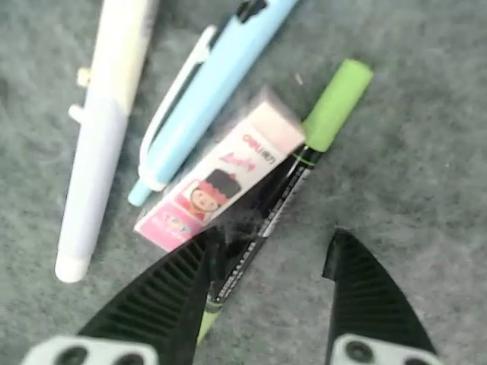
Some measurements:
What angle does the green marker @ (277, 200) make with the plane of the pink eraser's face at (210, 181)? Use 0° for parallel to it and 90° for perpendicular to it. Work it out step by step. Ends: lower (195, 339); upper (360, 62)
Axis, upper to lower (right, down, forward): (-0.43, 0.81, 0.41)
Other normal: (-0.05, 0.55, -0.83)
Result: 7 deg
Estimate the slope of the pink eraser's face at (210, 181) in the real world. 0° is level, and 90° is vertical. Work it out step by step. Normal (right, down, forward): (-0.05, 0.55, -0.83)
Up: (-0.02, 0.47, -0.88)
Result: 5 deg
